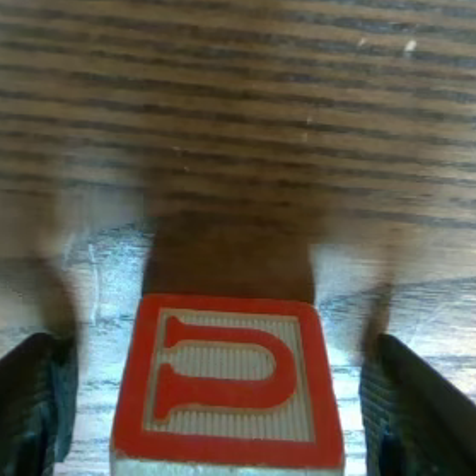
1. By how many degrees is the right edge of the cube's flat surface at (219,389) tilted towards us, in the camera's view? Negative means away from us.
-4
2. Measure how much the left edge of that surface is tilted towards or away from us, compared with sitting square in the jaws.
towards us by 1°
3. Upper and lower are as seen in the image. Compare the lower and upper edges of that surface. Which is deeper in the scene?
the upper edge
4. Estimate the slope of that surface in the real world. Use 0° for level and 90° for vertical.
83°
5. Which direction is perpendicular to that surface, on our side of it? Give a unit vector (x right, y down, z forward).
(0.07, -0.74, -0.67)
